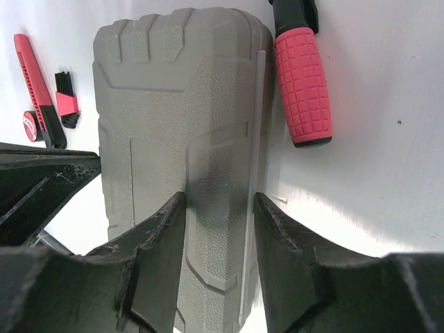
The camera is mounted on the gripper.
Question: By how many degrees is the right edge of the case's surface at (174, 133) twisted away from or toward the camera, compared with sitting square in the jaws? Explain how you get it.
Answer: Normal (right, down, forward): (-0.59, 0.22, -0.78)
Line between the fingertips: (1.00, 0.00, 0.00)
Result: 36° toward.

